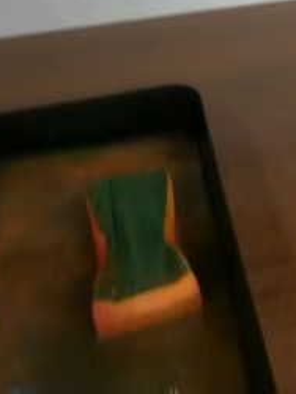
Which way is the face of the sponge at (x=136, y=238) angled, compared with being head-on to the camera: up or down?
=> Up
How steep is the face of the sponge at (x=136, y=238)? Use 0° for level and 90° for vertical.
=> 6 deg
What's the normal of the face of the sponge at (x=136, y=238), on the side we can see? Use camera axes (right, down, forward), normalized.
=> (-0.09, -0.69, -0.72)
